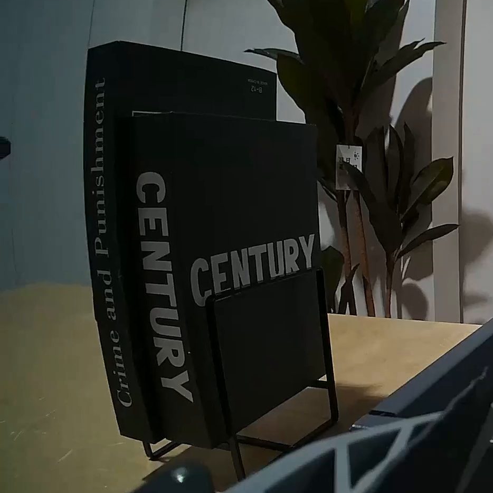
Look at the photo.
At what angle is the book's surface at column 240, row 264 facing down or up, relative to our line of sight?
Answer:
down by 5 deg
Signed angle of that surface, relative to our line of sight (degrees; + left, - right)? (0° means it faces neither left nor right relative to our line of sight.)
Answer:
-49
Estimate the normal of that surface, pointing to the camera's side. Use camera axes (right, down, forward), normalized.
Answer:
[0.76, 0.05, -0.65]
